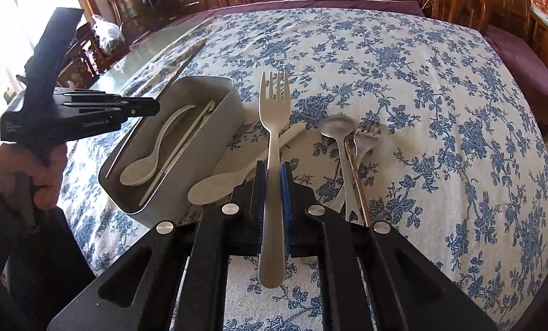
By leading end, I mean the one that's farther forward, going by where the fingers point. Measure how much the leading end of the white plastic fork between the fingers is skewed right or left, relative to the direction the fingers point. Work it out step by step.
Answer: Ends: upper <277, 71>; lower <270, 288>
Axis, lower to upper (right, down, forward): [0.02, -0.78, 0.62]
Fingers: [-0.01, -0.47, 0.88]
Result: right by 2°
